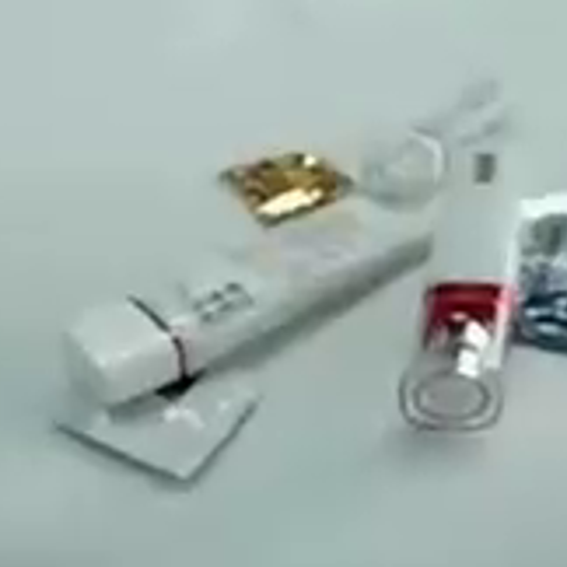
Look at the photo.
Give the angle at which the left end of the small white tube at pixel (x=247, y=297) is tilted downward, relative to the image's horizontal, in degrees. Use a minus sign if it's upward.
25
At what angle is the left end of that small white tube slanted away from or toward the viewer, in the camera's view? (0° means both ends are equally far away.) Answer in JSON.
{"direction": "toward", "degrees": 35}
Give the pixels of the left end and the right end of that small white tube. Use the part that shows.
(x=69, y=373) and (x=420, y=206)
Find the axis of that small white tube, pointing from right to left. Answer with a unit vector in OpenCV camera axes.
(-0.73, 0.37, -0.58)
